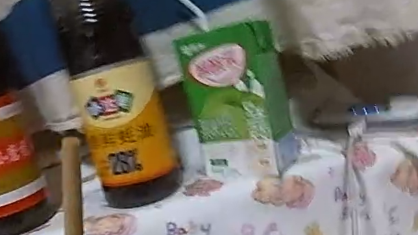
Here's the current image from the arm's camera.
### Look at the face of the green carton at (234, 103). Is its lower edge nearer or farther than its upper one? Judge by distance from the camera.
farther

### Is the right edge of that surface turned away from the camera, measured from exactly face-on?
no

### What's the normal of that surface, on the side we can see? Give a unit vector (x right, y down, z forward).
x=-0.52, y=0.23, z=-0.83

